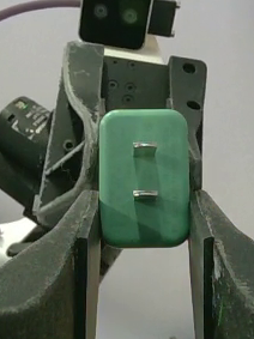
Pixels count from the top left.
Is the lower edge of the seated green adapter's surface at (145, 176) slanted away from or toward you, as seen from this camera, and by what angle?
12 deg toward me

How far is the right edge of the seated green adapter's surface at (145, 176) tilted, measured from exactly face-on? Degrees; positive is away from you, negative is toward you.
4

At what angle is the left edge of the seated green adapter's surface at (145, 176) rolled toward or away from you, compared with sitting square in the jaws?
5 deg toward me

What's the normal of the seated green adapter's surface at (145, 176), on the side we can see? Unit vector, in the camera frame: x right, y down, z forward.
(0.03, -0.22, -0.97)

